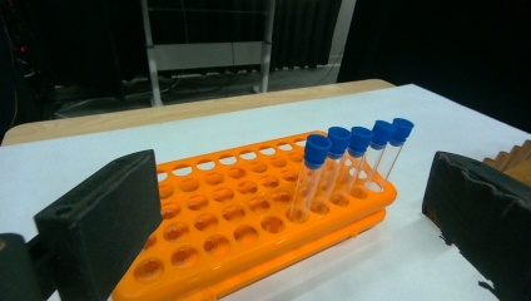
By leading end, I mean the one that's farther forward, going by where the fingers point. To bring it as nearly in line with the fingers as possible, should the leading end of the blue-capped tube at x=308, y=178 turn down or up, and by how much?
Turn it up by 67°
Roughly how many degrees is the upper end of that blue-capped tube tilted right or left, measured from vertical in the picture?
Right by 15°
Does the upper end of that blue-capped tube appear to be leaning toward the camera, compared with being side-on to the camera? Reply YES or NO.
YES
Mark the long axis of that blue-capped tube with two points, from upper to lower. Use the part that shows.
x=320, y=135 and x=296, y=222
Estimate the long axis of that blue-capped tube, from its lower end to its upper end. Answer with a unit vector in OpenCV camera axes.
x=0.08, y=-0.75, z=-0.65
